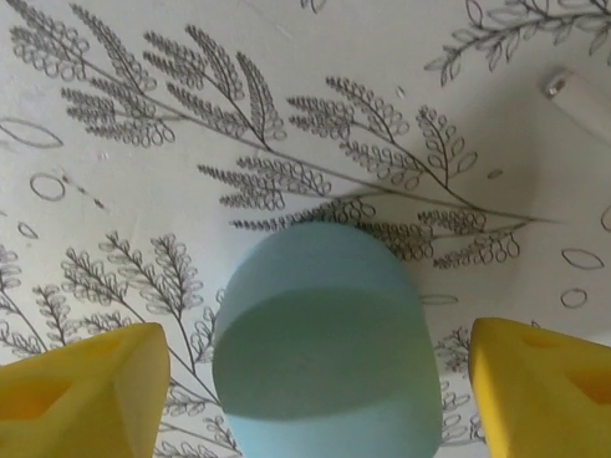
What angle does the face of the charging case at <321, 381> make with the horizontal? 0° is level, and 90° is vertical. 13°.
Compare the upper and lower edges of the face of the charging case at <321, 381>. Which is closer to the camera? Upper.
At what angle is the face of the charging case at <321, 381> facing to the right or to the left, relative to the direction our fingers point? Left by 1°.
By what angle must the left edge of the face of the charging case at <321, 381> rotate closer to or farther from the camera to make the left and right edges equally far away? 0°.
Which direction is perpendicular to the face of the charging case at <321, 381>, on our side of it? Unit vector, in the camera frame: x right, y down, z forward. (-0.03, 0.37, -0.93)
